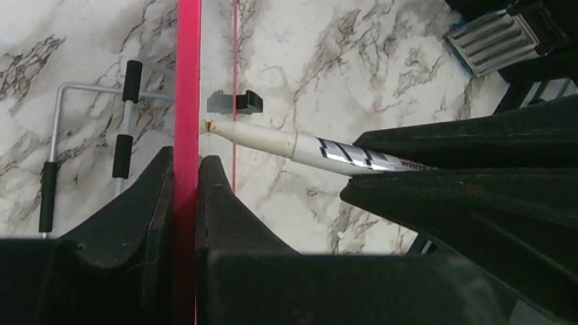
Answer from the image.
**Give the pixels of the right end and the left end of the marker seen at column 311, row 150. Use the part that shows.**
column 430, row 176 and column 204, row 126

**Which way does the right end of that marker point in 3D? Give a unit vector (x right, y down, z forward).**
[0.98, 0.22, 0.02]

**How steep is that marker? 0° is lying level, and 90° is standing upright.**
29 degrees

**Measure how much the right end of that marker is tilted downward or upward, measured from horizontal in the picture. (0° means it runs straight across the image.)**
12 degrees down

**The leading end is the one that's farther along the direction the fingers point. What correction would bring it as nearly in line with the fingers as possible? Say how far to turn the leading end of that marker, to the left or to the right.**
turn it 74 degrees right

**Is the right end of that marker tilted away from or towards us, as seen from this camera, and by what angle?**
4 degrees away

